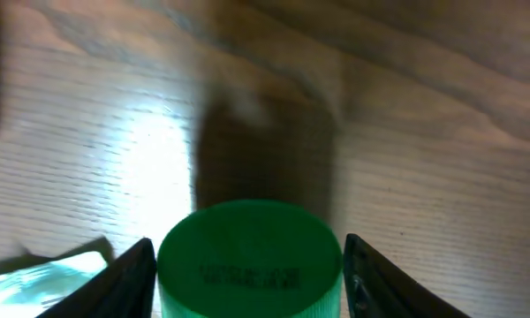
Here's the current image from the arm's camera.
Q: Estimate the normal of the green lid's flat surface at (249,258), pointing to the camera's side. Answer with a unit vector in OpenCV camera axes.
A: x=0.03, y=-0.82, z=-0.57
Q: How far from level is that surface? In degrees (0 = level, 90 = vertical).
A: 79 degrees.
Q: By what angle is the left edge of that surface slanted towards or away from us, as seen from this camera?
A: 0 degrees.
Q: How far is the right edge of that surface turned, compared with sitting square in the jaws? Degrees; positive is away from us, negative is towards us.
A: -1
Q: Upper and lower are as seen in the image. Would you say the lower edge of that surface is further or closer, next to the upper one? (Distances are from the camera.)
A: Closer.
